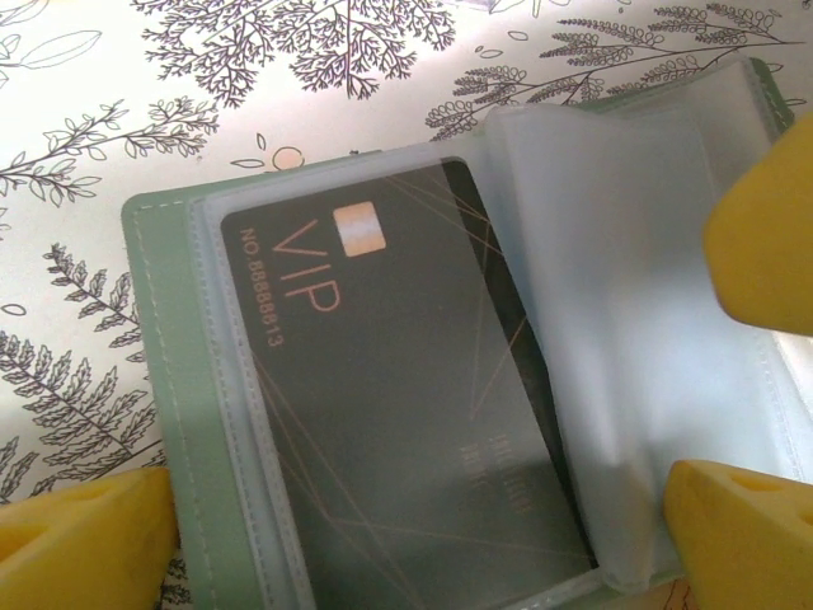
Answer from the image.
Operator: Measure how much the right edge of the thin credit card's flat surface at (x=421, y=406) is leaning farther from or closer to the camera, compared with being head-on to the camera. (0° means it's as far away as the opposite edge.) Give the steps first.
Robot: Normal (right, down, forward): (0.05, -0.27, -0.96)
Result: Farther by 4 degrees
